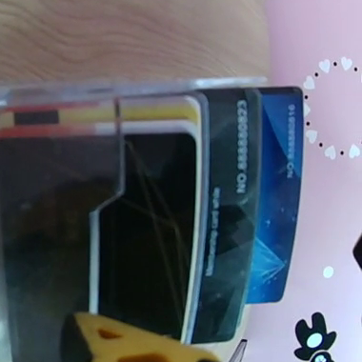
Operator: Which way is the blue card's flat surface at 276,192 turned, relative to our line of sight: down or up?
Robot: down
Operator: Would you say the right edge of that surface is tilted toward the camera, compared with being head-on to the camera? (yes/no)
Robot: no
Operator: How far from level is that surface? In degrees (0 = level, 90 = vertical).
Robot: 60°
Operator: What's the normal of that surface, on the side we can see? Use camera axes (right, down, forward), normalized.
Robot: (0.13, 0.25, -0.96)
